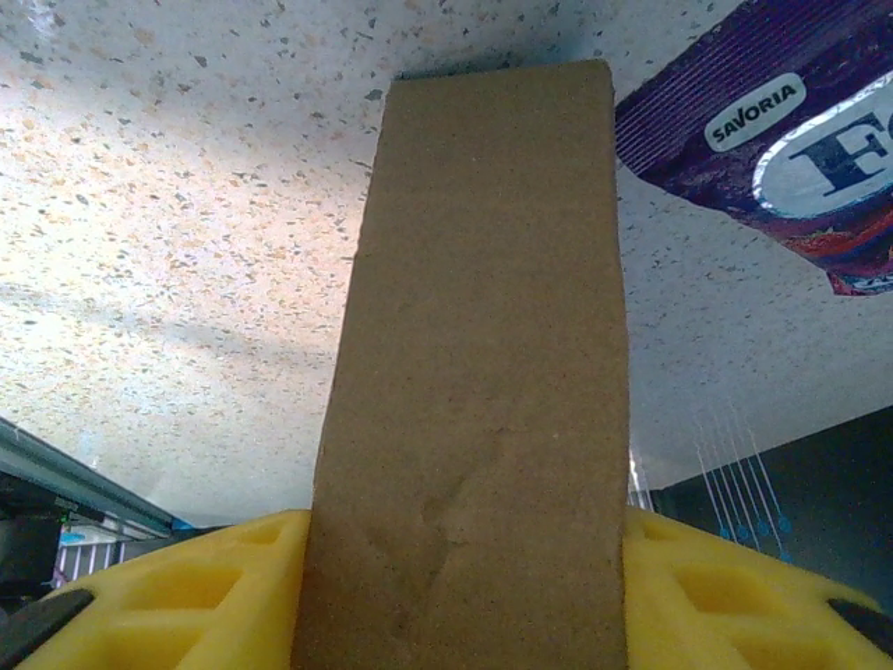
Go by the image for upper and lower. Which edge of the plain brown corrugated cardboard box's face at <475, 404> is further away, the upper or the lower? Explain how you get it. Normal (right, down, forward): [-0.19, -0.38, -0.90]
Result: The upper edge.
